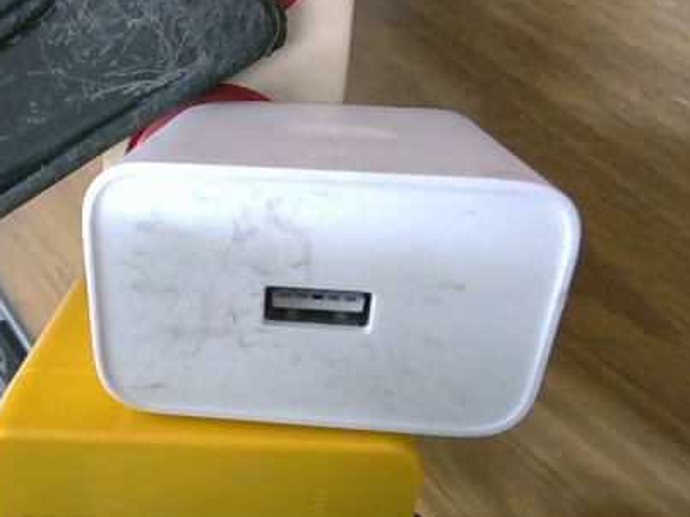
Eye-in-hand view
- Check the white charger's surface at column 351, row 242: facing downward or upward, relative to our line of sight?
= Downward.
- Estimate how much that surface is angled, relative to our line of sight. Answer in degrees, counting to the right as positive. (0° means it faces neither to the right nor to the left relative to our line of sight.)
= 5
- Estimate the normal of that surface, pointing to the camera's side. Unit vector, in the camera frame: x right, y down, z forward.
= (0.07, 0.26, -0.96)
